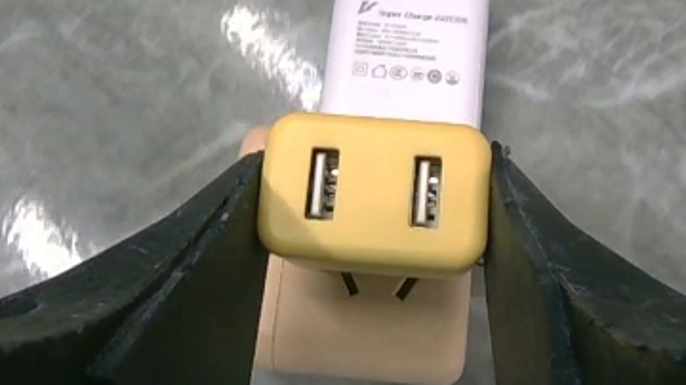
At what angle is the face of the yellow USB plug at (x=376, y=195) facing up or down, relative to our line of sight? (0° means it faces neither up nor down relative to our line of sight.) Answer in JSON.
{"direction": "up", "degrees": 9}
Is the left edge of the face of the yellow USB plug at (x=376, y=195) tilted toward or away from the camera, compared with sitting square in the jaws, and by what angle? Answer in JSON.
{"direction": "away", "degrees": 1}
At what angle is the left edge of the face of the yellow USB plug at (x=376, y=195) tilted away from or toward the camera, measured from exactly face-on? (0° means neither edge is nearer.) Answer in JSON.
{"direction": "away", "degrees": 3}
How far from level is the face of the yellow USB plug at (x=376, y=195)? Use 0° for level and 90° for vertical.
2 degrees
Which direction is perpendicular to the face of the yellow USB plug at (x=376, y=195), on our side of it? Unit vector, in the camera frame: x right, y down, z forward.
(-0.10, -0.17, -0.98)
